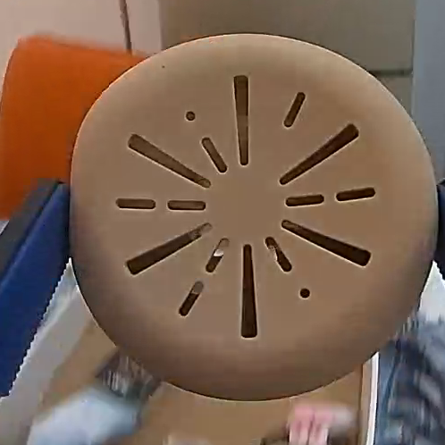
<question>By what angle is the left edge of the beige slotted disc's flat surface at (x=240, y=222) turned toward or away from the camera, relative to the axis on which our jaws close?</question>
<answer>3 degrees away</answer>
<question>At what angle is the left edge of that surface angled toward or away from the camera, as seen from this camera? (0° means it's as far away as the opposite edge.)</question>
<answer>4 degrees away</answer>
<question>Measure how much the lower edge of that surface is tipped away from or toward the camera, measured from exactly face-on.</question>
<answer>9 degrees toward</answer>
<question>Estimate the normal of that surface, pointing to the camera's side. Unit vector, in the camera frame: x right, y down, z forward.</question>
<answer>[-0.10, -0.15, -0.98]</answer>
